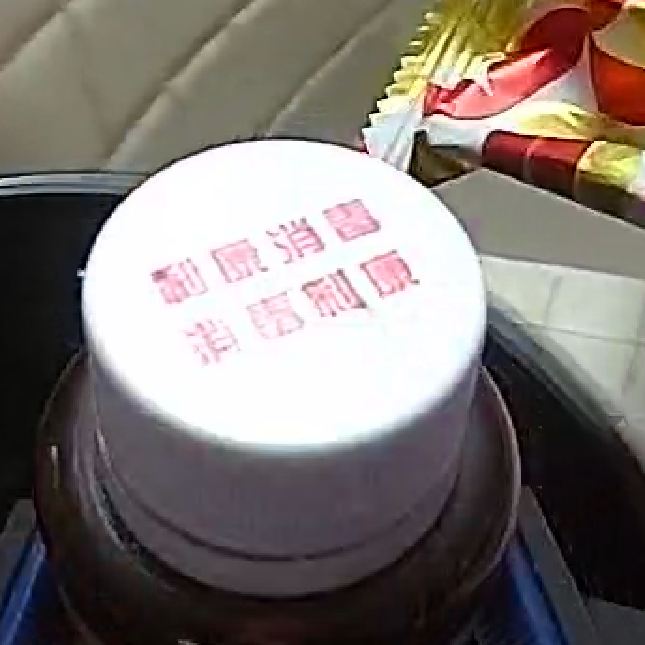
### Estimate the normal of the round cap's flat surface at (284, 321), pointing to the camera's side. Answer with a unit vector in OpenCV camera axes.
[0.08, -0.57, -0.82]

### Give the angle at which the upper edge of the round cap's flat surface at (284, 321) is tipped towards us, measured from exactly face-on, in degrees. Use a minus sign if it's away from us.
-35

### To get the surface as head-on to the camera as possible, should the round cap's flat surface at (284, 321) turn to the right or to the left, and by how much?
turn it 3° left

